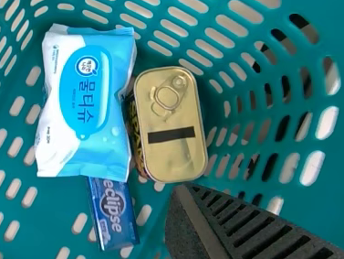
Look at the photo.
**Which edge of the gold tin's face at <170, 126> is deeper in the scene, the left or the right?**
Right

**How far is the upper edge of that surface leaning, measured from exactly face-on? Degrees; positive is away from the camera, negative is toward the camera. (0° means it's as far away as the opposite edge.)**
8

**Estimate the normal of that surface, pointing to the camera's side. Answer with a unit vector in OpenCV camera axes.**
(0.28, -0.12, -0.95)

